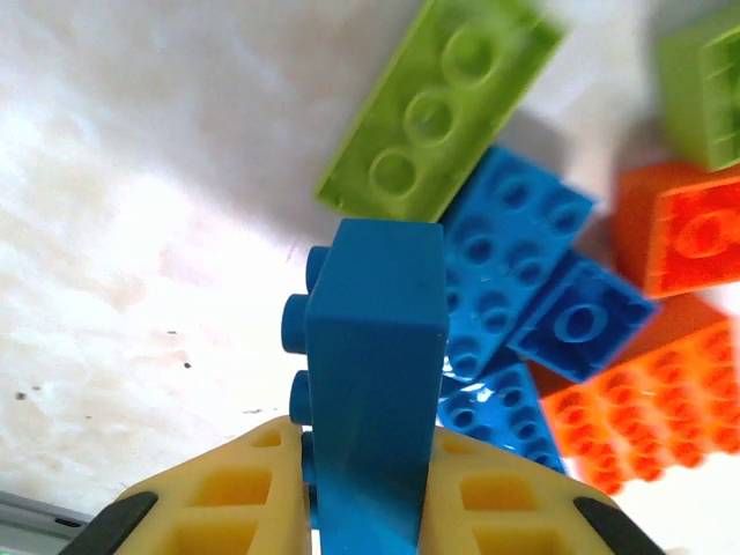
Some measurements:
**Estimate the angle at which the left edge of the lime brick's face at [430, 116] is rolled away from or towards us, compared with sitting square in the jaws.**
Towards by 5 deg

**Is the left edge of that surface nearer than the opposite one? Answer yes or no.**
Yes

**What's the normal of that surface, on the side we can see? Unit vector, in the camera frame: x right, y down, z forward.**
(0.10, 0.43, -0.90)

